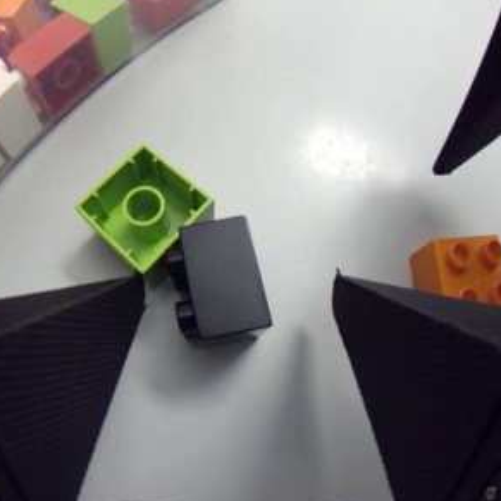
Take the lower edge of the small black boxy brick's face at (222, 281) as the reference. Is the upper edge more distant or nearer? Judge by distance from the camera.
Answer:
More distant
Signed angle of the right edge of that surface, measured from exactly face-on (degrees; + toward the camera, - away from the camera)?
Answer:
-3
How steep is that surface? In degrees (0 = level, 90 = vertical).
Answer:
2°
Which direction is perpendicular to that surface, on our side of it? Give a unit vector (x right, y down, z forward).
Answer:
(0.12, -0.30, -0.95)
